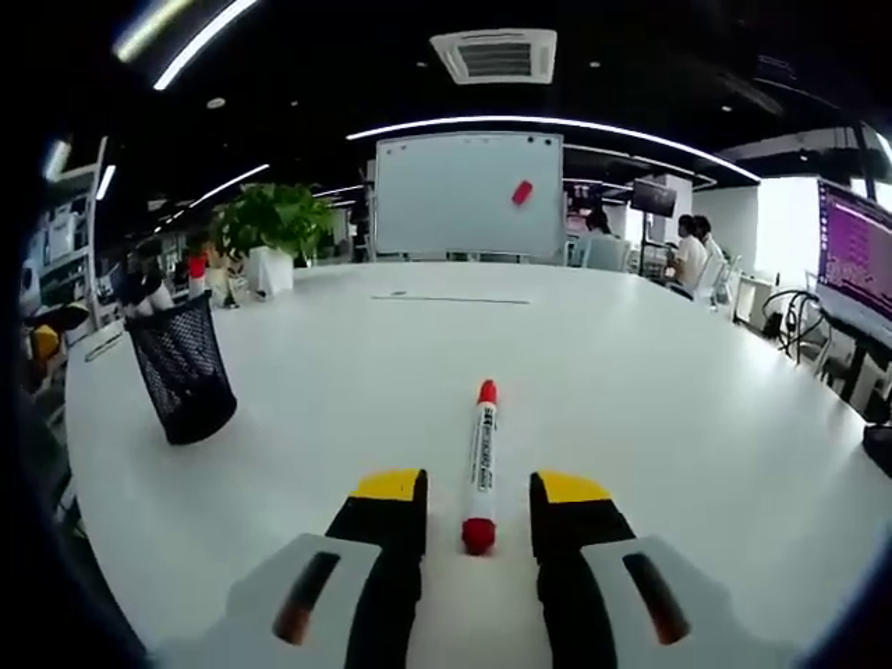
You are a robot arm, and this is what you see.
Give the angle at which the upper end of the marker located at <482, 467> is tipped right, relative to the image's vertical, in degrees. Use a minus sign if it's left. 4
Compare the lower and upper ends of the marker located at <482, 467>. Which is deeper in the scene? Upper.
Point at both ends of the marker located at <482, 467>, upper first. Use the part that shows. <487, 379> and <476, 554>
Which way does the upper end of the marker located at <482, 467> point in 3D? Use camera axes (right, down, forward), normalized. x=0.15, y=-0.35, z=0.92
